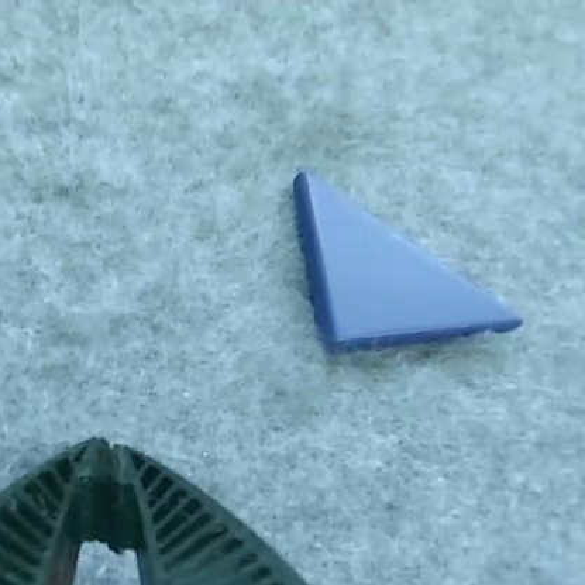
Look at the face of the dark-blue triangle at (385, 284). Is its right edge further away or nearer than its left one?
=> further away
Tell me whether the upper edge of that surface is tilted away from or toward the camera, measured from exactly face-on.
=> away from the camera
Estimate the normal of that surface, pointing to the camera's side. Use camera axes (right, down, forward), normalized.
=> [0.23, -0.35, -0.91]
